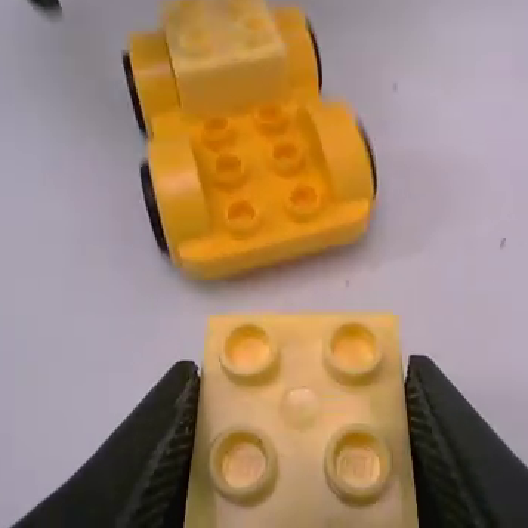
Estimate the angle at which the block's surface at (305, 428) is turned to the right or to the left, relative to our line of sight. 0°
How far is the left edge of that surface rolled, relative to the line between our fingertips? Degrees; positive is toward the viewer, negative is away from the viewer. 0
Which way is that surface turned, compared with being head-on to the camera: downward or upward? upward
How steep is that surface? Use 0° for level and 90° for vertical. 4°
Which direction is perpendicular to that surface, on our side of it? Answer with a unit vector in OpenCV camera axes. (-0.07, -0.46, -0.89)
